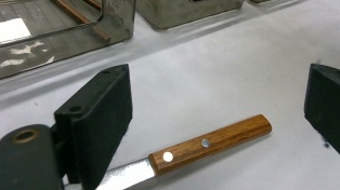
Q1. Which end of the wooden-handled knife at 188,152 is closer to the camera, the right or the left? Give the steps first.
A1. Ends: right 269,122; left 97,185
Axis, left to right (right, down, forward): (0.91, -0.20, 0.36)
Result: left

